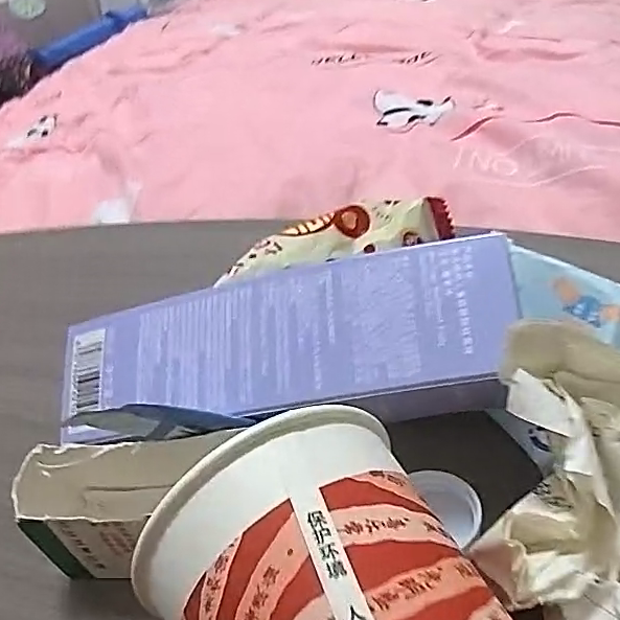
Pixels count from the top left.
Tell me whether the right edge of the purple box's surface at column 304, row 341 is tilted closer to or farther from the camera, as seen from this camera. closer
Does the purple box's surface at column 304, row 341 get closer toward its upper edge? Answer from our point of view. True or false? false
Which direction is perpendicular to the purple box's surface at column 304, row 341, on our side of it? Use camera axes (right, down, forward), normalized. [-0.33, -0.39, -0.86]
